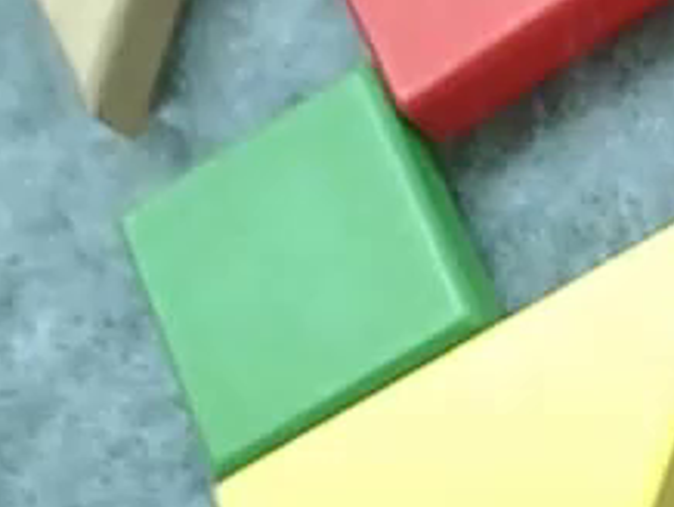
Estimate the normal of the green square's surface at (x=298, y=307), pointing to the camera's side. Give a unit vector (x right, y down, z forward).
x=-0.58, y=-0.41, z=-0.71
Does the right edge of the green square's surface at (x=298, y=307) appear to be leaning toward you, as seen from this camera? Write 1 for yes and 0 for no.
1
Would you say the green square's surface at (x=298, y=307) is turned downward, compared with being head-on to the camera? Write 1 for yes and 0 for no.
0
